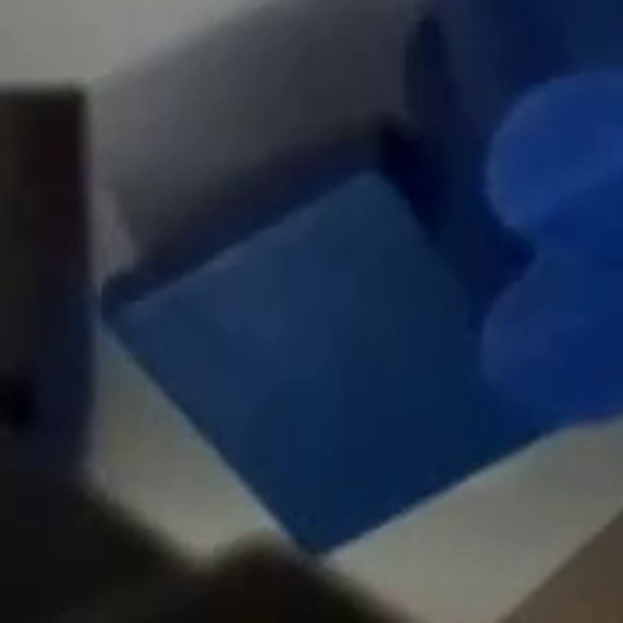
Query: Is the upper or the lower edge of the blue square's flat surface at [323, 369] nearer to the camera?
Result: the upper edge
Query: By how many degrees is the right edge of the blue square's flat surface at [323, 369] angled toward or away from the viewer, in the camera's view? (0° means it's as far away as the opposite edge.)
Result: 4 deg away from the viewer
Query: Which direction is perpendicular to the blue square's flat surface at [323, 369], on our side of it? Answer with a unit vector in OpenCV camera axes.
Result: (0.06, 0.54, -0.84)
